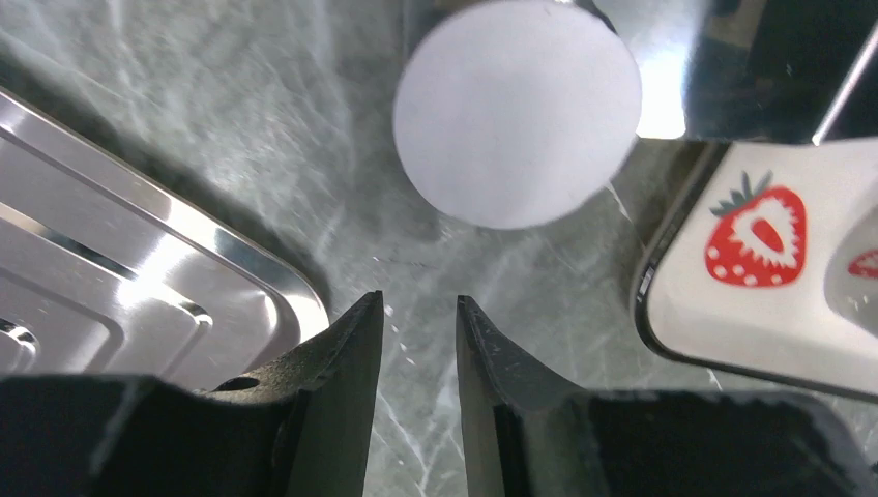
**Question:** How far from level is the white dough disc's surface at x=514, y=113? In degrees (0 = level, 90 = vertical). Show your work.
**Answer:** Normal (right, down, forward): [-0.05, 0.56, -0.83]
Up: [0.16, 0.45, -0.88]
Result: 14 degrees

